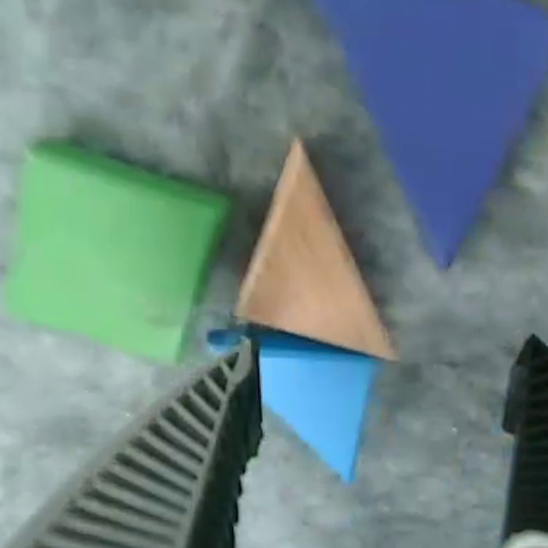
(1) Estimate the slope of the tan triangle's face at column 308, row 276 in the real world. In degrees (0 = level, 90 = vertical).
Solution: 2 deg.
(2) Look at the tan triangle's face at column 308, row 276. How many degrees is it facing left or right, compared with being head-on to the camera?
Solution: 1 deg left.
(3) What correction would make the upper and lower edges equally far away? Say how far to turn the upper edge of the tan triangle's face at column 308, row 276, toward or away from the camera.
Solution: Turn it 27 deg away from the camera.
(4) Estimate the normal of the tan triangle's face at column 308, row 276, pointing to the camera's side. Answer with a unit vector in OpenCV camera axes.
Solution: x=-0.06, y=0.45, z=-0.89
